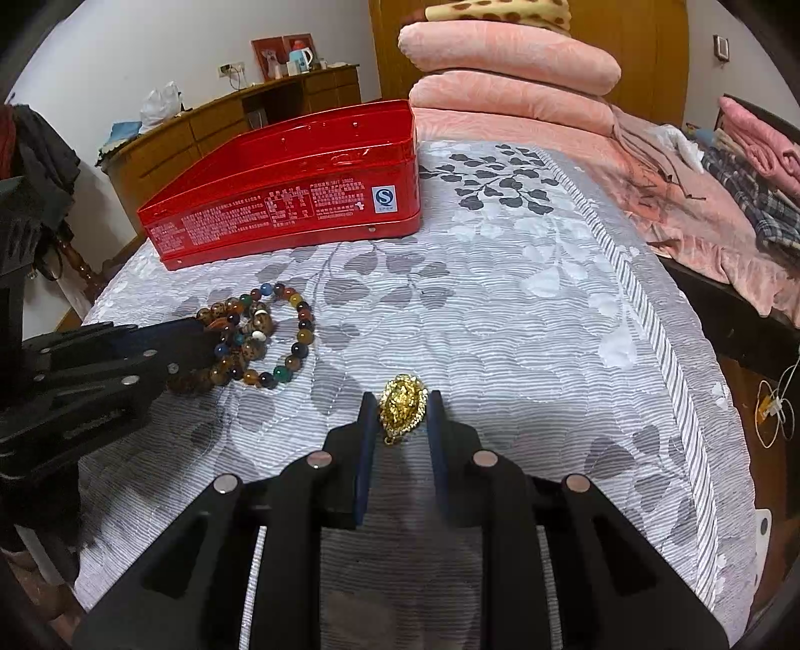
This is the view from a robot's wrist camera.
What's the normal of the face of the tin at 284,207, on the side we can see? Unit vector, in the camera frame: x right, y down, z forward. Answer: x=-0.01, y=0.75, z=-0.67
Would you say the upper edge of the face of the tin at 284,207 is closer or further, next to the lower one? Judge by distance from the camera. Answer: closer
